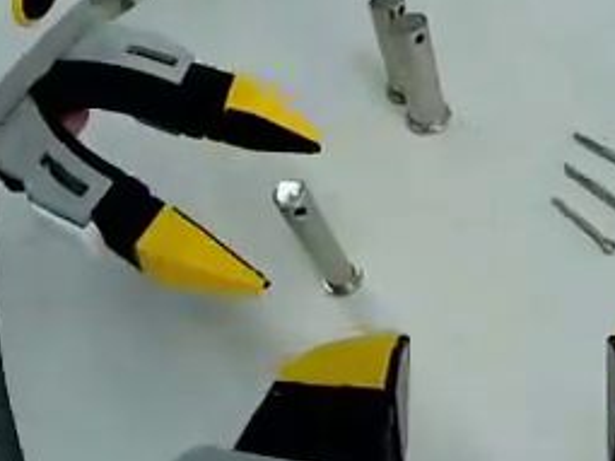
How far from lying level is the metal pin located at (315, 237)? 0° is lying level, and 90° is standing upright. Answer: 89 degrees.
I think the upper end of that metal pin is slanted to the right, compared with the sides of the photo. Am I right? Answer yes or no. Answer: No.
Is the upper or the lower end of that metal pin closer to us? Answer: The upper end.
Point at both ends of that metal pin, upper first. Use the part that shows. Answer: (282, 181) and (351, 292)
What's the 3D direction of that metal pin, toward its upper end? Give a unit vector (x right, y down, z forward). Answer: (-0.36, -0.57, -0.74)
